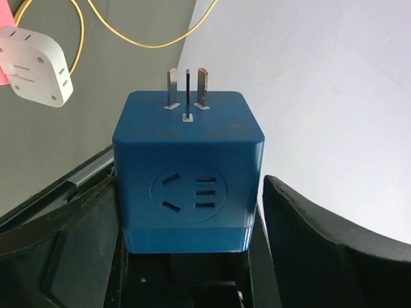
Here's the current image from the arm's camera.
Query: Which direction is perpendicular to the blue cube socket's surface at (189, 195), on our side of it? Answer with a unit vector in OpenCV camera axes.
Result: [0.07, 0.53, -0.85]
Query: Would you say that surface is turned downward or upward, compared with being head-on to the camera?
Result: downward
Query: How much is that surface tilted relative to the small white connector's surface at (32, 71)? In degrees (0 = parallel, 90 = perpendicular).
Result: 27 deg
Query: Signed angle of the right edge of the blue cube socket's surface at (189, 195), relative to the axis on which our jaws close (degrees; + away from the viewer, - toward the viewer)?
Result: 2
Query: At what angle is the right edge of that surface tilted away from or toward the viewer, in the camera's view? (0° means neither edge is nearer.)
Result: away from the viewer by 2 deg
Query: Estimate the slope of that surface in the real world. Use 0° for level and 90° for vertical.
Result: 66 deg
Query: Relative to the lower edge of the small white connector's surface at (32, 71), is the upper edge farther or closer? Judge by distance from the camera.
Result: closer
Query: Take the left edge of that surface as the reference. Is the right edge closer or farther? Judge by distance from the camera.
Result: closer
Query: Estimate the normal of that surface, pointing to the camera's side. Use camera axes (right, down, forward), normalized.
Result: [-0.27, 0.75, -0.60]
